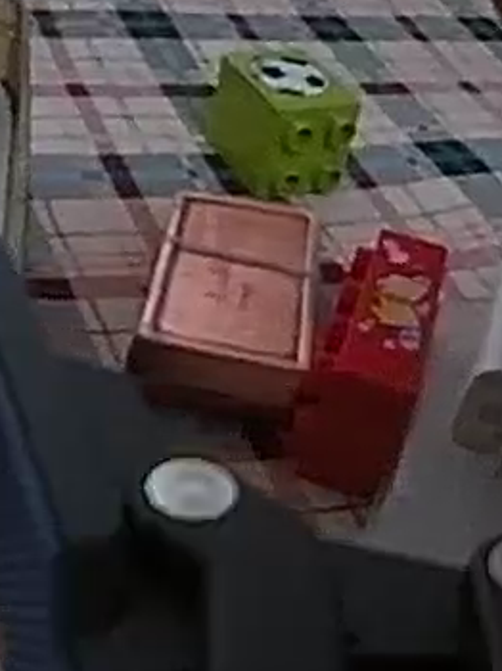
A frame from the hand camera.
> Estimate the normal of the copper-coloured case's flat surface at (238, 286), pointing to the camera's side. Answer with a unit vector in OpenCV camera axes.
(0.20, -0.79, -0.58)
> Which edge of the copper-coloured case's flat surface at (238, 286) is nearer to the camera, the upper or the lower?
lower
